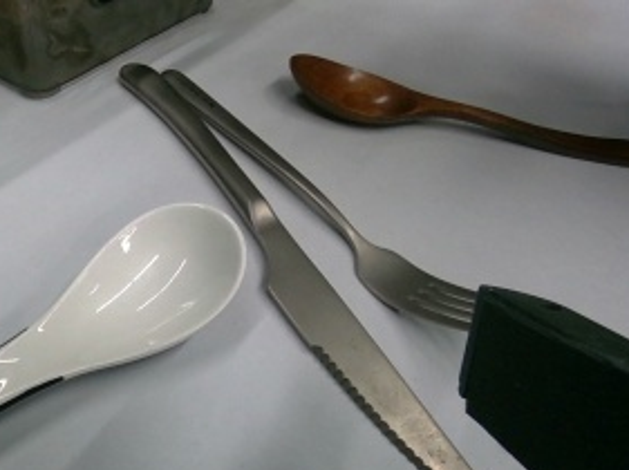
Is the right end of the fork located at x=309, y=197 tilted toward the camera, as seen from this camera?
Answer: yes
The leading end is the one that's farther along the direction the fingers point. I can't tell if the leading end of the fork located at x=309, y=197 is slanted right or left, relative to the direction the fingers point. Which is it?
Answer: left
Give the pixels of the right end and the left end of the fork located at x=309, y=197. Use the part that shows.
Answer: x=459, y=336 and x=168, y=67
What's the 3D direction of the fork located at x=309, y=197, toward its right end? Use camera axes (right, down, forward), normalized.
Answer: (0.66, 0.66, -0.35)
